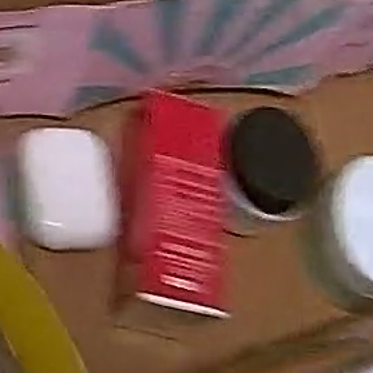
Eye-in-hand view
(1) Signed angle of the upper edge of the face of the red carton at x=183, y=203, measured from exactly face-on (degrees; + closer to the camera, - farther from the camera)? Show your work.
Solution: Normal (right, down, forward): (0.42, -0.40, -0.81)
Result: -25
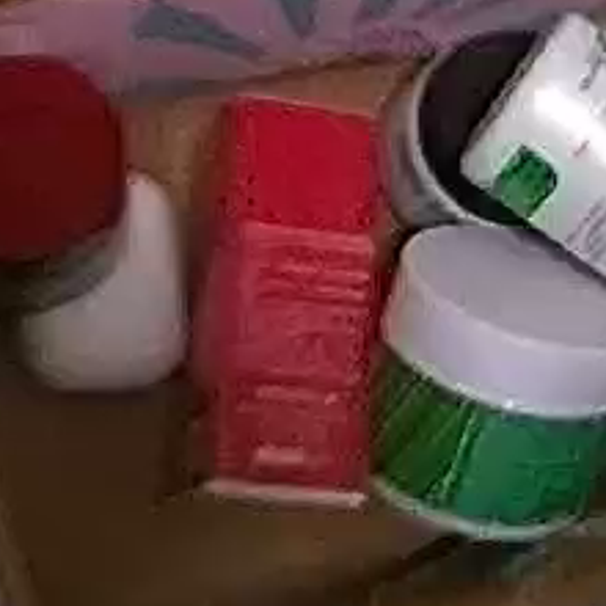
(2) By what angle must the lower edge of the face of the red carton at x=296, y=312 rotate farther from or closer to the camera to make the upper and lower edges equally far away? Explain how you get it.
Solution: Normal (right, down, forward): (0.32, -0.22, -0.92)
Result: Turn it 13 degrees farther from the camera.
